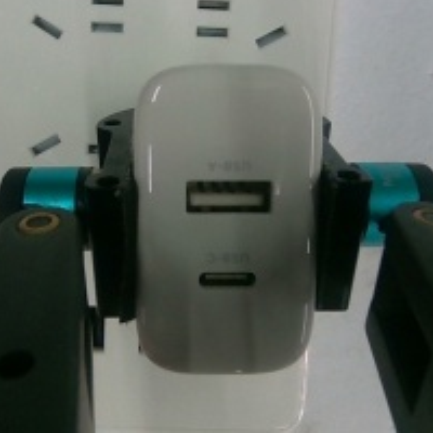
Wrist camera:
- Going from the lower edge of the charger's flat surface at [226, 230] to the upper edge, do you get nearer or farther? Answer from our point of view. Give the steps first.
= Normal (right, down, forward): (0.10, 0.18, -0.98)
Result: nearer
